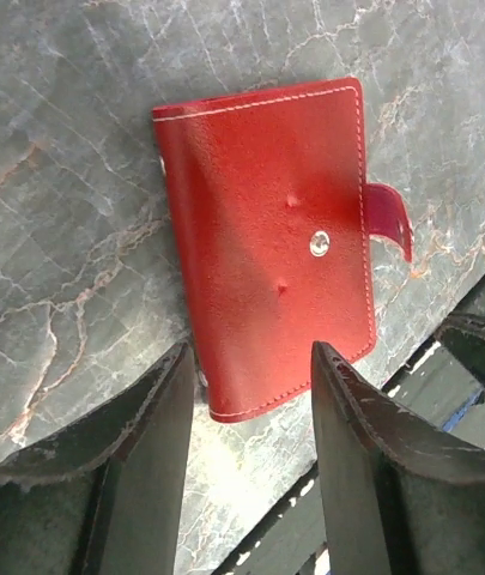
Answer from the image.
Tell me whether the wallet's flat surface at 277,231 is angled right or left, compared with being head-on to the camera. right
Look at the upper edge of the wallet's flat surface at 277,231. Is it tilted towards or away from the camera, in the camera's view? towards the camera
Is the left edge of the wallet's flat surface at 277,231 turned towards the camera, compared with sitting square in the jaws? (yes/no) yes
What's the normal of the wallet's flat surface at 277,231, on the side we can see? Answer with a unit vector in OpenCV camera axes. (0.53, 0.23, -0.82)
